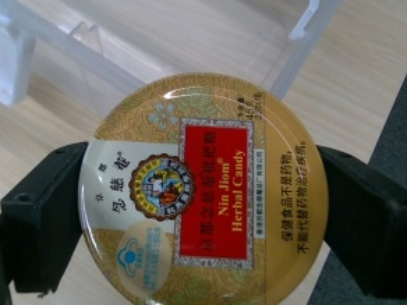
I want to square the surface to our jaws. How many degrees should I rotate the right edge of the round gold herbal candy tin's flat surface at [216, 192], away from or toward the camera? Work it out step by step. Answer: Normal (right, down, forward): [0.10, -0.12, -0.99]
Line between the fingertips: [0.99, 0.00, 0.13]
Result: turn it 1° away from the camera
